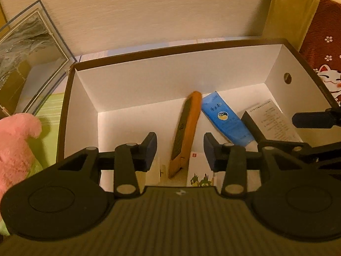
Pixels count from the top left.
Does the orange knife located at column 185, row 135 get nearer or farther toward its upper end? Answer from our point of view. farther
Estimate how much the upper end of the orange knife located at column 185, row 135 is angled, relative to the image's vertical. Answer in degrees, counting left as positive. -14
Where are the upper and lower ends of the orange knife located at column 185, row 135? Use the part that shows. column 196, row 90 and column 173, row 179
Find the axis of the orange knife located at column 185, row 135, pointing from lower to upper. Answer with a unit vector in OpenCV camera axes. (0.26, -0.88, 0.39)
